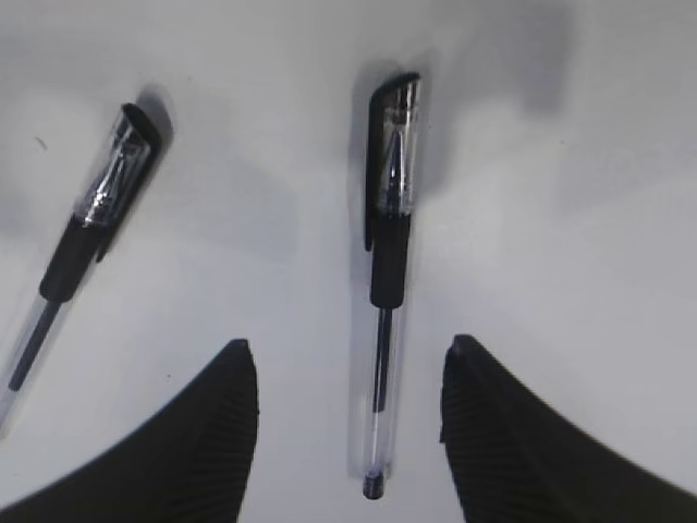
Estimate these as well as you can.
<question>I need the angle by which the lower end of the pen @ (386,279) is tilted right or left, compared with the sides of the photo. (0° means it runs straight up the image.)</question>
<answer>2° left</answer>
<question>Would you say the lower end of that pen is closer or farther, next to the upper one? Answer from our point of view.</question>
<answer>Farther</answer>
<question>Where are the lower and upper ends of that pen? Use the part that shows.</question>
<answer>(379,500) and (394,73)</answer>
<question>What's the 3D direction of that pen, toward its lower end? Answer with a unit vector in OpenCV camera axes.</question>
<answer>x=0.00, y=0.86, z=0.50</answer>
